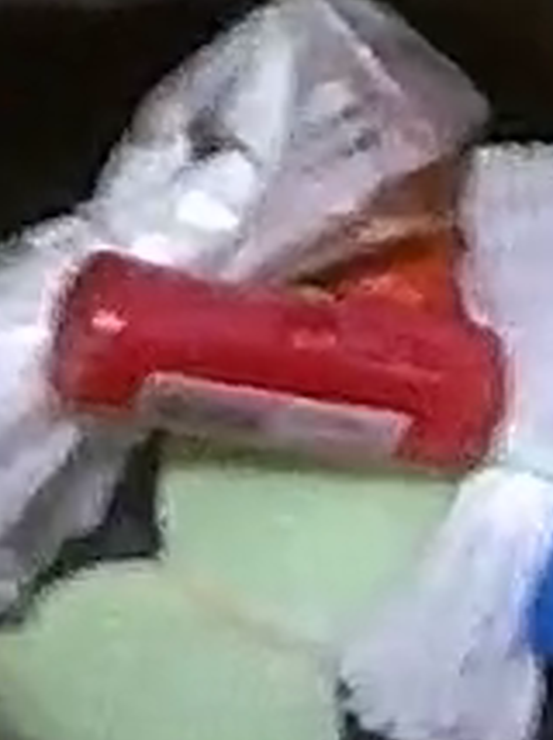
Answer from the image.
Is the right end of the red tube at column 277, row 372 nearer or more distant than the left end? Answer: more distant
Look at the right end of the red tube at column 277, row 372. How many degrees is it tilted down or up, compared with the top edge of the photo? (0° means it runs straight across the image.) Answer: 10° down
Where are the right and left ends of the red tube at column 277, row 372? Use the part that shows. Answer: column 501, row 407 and column 55, row 327
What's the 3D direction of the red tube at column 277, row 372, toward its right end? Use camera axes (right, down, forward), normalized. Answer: x=0.90, y=0.17, z=0.41
